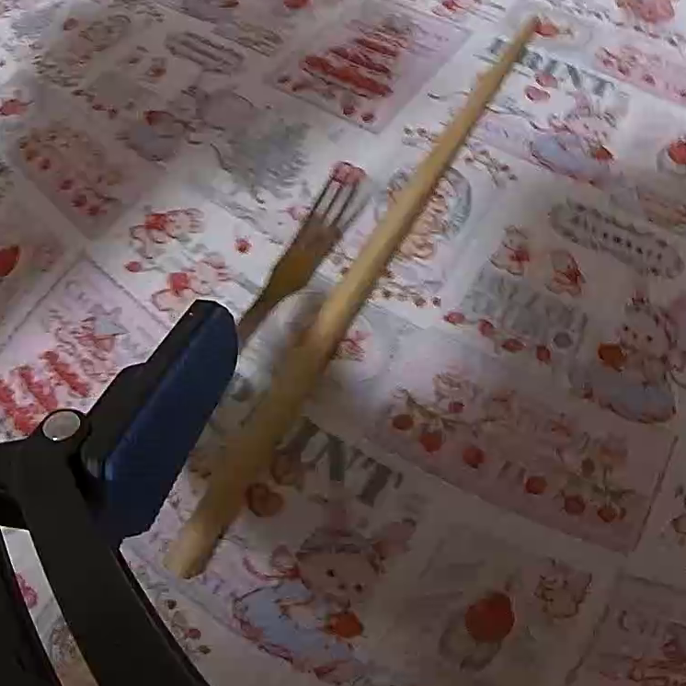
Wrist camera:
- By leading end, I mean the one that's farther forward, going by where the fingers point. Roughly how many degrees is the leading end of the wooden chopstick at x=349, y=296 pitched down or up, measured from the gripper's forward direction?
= 30° up
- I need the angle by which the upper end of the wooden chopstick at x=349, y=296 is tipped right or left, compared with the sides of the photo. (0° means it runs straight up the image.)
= 33° right
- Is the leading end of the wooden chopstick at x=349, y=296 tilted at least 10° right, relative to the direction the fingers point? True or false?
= True
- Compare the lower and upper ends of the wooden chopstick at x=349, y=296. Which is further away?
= Upper
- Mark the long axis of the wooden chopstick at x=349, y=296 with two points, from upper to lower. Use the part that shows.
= x=533, y=16 and x=174, y=573
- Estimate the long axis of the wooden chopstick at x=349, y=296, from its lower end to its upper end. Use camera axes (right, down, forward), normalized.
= (0.51, -0.81, 0.29)
